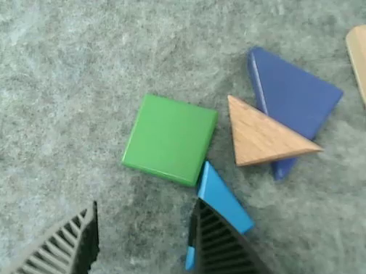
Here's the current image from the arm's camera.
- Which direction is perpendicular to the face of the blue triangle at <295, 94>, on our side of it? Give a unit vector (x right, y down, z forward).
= x=0.06, y=-0.27, z=-0.96
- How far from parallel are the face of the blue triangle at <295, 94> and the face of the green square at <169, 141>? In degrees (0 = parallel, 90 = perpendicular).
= 1 degree
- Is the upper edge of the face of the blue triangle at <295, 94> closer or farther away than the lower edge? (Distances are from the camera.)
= Farther away
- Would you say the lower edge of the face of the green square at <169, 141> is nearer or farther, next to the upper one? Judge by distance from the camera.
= Nearer
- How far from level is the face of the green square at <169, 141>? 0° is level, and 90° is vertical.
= 3 degrees
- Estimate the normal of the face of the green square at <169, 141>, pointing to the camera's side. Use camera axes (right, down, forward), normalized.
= x=0.05, y=-0.26, z=-0.96
